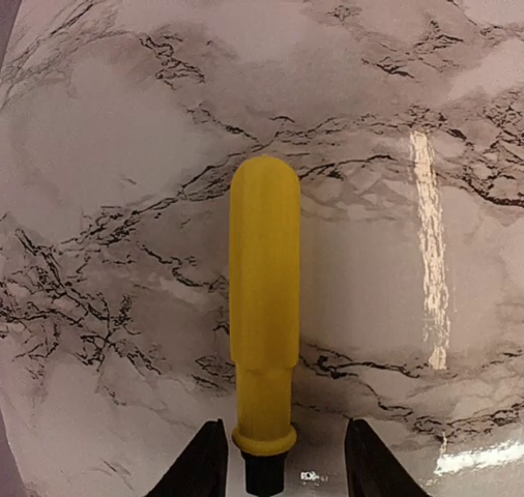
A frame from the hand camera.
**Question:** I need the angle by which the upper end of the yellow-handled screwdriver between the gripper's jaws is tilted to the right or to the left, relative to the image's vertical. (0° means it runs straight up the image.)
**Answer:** 0°

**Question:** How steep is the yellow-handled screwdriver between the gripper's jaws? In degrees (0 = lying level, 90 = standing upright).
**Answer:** 1°

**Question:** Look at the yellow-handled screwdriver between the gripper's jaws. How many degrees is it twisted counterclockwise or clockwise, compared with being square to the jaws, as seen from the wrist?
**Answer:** 2° clockwise

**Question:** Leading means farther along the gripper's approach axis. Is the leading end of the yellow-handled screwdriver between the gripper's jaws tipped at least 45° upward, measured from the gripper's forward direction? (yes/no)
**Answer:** yes

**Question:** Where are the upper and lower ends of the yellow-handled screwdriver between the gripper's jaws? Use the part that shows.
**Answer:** (266, 156) and (264, 496)

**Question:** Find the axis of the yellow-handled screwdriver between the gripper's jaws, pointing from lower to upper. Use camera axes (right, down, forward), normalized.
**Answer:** x=0.01, y=-1.00, z=0.03

